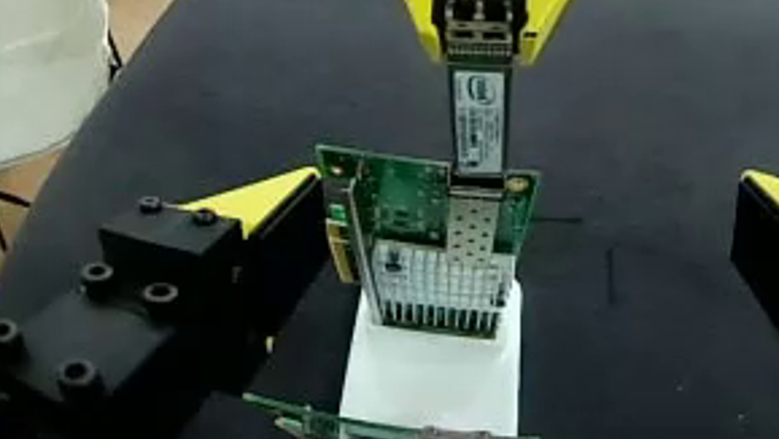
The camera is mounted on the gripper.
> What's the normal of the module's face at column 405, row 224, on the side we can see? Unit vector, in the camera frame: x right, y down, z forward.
[-0.21, 0.81, -0.54]
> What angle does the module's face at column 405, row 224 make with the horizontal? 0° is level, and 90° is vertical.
86 deg
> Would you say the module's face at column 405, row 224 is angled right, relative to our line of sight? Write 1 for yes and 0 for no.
0
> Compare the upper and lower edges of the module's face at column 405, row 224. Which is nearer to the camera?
upper
